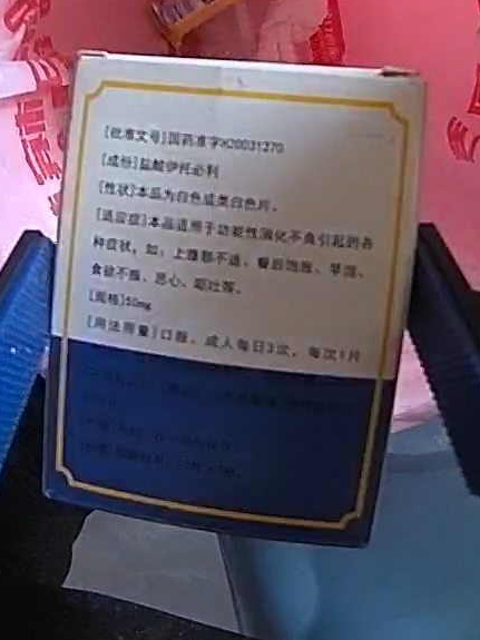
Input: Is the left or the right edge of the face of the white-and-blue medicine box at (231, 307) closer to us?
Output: Right.
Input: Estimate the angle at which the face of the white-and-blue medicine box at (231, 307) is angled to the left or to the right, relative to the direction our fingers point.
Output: Left by 11°.
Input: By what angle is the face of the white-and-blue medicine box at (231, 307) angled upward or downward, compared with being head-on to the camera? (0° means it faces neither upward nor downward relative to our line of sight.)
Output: Down by 11°.
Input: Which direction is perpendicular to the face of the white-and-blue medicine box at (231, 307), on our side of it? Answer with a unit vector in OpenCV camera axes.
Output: (-0.16, 0.20, -0.97)
